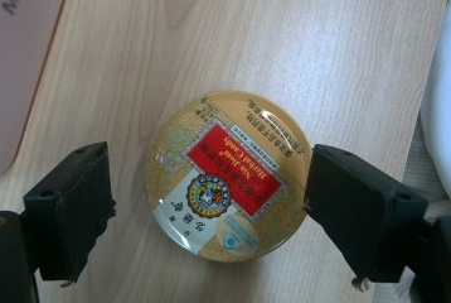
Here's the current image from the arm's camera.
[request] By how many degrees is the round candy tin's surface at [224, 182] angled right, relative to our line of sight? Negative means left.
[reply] 5
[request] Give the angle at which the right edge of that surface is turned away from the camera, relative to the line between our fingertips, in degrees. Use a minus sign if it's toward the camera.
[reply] -4
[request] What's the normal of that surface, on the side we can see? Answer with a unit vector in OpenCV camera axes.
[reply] (0.08, -0.03, -1.00)
